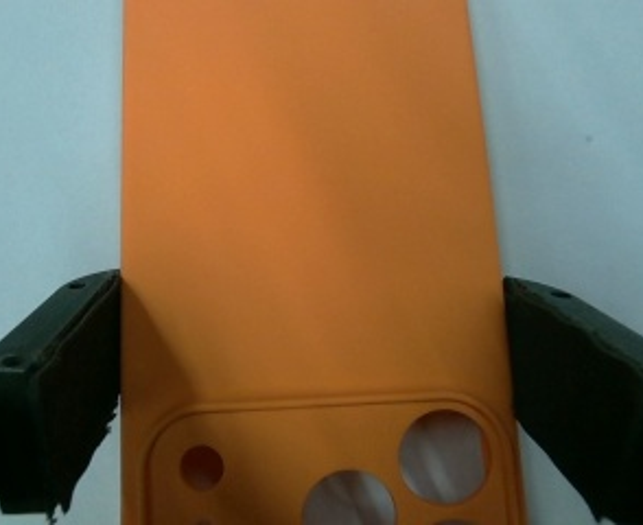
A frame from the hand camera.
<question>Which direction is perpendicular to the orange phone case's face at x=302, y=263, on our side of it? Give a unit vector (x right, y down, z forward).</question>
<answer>x=0.13, y=-0.19, z=-0.97</answer>
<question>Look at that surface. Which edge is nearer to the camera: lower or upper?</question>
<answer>lower</answer>
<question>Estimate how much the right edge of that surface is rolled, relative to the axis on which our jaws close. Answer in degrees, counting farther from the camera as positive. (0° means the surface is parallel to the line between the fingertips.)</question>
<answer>0</answer>
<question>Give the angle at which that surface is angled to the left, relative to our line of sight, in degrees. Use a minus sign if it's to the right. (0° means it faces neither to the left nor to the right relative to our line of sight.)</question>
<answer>-6</answer>
